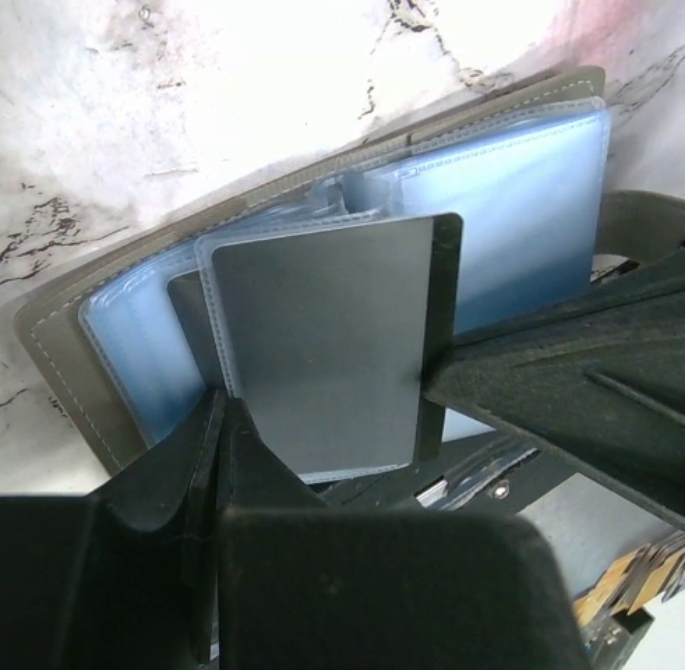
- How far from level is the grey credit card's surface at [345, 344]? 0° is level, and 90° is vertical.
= 23°
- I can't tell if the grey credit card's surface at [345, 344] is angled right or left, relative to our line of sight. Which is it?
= Right
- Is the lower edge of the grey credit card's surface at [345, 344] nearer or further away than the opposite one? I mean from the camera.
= Further away
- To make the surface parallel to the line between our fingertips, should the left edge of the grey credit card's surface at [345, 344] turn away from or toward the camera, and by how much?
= Turn it away from the camera by 2°
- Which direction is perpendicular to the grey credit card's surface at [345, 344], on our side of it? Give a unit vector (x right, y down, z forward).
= (0.19, 0.55, -0.81)
